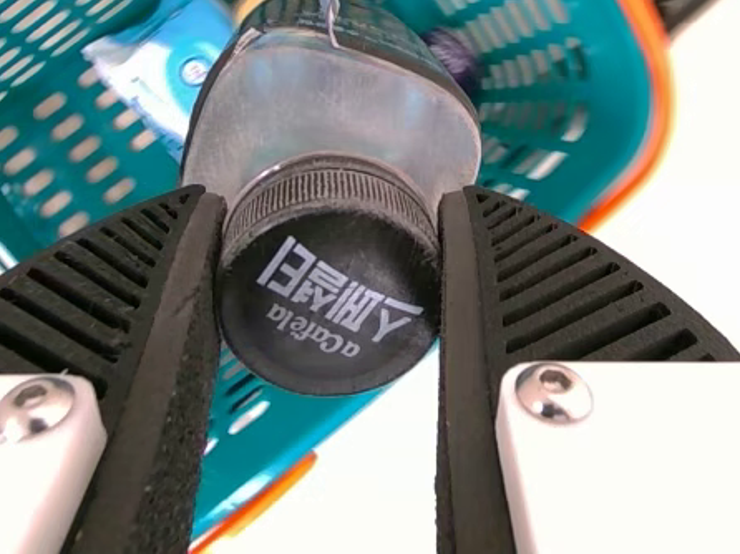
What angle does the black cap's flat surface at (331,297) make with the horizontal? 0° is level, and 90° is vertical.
17 degrees

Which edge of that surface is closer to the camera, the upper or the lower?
Upper

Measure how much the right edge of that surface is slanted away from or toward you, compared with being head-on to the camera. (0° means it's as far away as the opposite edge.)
3 degrees away

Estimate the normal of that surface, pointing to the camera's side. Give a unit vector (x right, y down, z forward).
(0.09, 0.49, -0.87)

